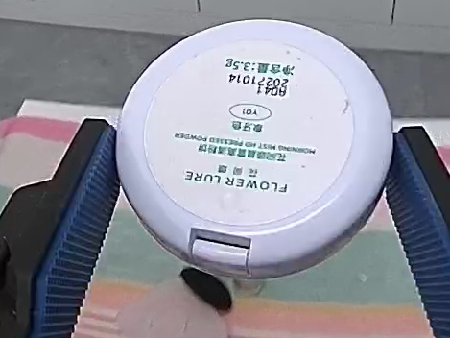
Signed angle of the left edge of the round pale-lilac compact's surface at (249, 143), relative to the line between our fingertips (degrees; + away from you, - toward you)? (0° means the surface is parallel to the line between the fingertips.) 7
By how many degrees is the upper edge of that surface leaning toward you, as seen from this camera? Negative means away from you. -26
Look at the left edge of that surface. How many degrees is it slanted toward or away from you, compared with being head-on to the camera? away from me by 7°
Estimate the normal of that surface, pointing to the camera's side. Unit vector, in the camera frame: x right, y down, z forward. (-0.14, -0.40, -0.90)
